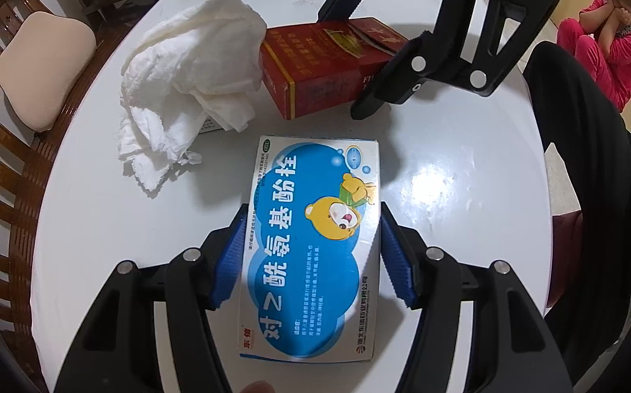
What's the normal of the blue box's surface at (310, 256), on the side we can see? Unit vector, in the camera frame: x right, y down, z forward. (0.03, -0.25, -0.97)
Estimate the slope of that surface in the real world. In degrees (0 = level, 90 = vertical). 2°
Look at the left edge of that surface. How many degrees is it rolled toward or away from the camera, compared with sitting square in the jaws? 1° toward the camera
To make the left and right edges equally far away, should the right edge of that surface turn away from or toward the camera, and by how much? Turn it 1° toward the camera
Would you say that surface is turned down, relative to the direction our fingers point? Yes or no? No
